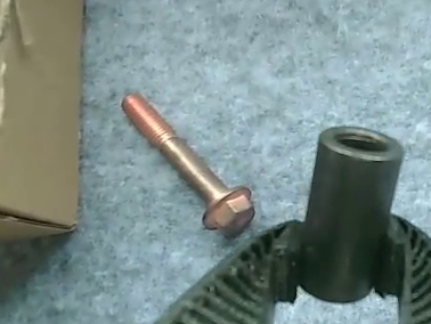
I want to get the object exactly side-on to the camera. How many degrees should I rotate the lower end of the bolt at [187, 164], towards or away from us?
Turn it 36 deg away from us.
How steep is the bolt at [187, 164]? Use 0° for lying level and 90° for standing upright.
7 deg.
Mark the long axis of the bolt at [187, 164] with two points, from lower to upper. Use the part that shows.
[244, 228] and [127, 95]
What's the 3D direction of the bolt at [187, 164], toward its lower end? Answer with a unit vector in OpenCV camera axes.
(0.55, 0.63, -0.54)
